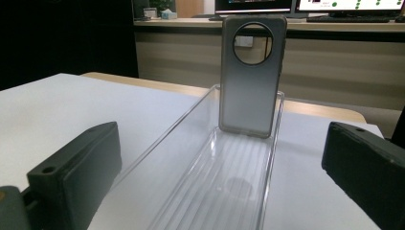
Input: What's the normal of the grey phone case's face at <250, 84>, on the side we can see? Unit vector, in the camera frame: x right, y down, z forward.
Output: [-0.36, 0.40, -0.84]
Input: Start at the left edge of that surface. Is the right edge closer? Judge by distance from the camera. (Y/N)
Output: Y
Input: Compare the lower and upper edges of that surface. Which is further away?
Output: Lower.
